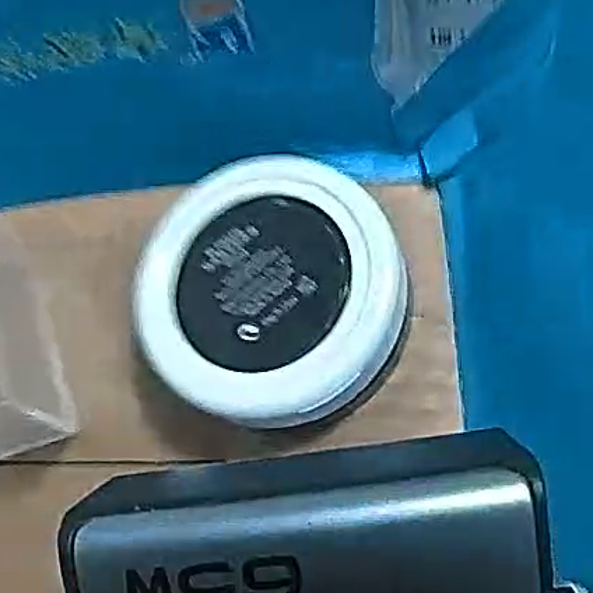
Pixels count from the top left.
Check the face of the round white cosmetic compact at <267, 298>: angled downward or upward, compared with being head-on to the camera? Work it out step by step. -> Normal (right, down, forward): (-0.27, -0.29, -0.92)
Result: Upward.
